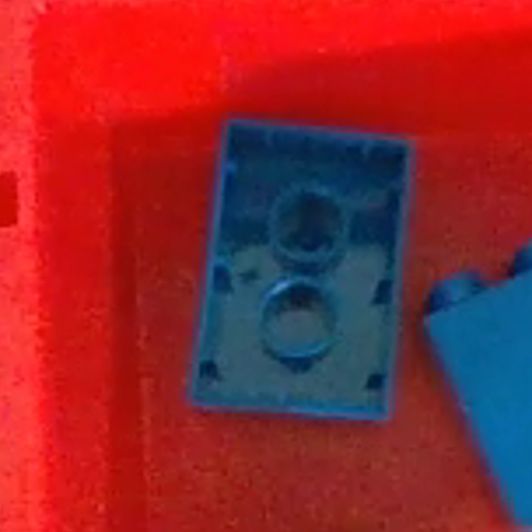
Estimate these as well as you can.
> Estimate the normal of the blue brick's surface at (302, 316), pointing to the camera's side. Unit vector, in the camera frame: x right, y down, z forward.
(-0.04, -0.10, -0.99)
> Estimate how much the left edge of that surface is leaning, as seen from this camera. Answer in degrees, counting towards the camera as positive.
-1
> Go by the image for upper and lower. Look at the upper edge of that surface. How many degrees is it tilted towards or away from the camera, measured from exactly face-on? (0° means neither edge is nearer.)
Away by 4 degrees.
